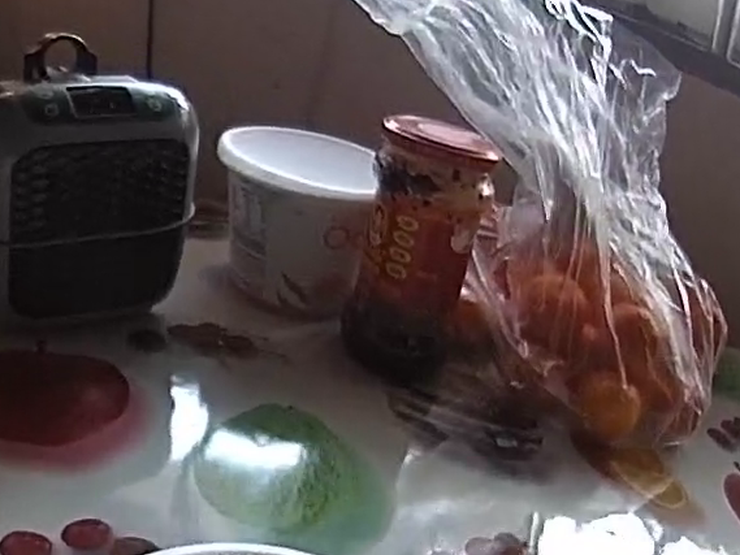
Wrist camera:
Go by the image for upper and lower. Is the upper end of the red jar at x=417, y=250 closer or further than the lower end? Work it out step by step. Ends: upper x=449, y=122; lower x=379, y=377
Axis, lower to upper (right, down, forward): x=0.26, y=-0.88, z=-0.39
Result: closer
